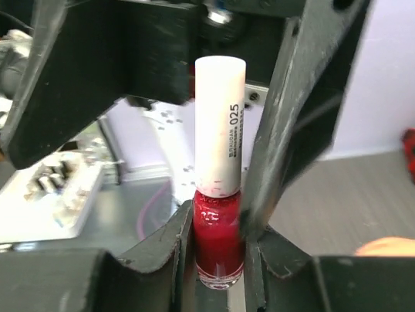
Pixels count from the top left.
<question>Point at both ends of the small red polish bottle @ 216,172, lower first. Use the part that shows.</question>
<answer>217,289 and 216,56</answer>
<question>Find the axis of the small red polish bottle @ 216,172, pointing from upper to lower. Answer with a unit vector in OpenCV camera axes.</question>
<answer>(0.01, 0.95, 0.32)</answer>
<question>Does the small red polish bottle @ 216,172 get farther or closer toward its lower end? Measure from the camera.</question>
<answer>Farther.</answer>
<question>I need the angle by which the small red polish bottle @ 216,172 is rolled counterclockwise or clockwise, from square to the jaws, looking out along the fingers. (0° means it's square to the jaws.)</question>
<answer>0 degrees.</answer>
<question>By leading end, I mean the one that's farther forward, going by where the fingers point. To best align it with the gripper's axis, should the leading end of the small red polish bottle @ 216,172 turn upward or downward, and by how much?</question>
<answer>Turn it 62 degrees downward.</answer>
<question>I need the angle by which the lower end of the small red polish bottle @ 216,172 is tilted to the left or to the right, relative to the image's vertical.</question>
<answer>0 degrees.</answer>
